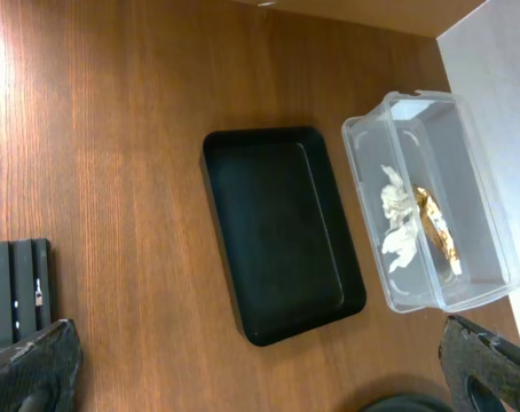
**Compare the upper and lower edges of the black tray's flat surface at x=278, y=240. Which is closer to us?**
The lower edge

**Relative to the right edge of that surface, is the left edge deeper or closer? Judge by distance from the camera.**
Closer

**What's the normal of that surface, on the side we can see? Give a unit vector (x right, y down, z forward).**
[0.40, -0.24, -0.89]

